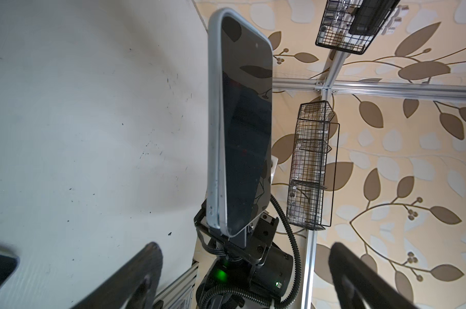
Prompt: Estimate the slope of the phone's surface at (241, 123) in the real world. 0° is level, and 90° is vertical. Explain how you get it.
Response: Normal (right, down, forward): [0.73, 0.10, -0.67]
Up: [0.94, 0.13, -0.30]
Result: 25 degrees

